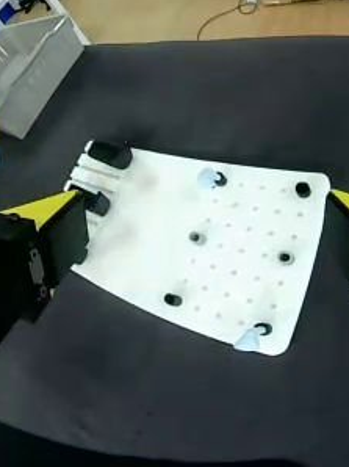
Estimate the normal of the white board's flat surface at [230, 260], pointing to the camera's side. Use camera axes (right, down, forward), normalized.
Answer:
x=-0.46, y=-0.30, z=-0.84
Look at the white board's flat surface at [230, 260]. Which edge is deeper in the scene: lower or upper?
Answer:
upper
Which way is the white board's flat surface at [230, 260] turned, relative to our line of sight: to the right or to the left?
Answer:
left
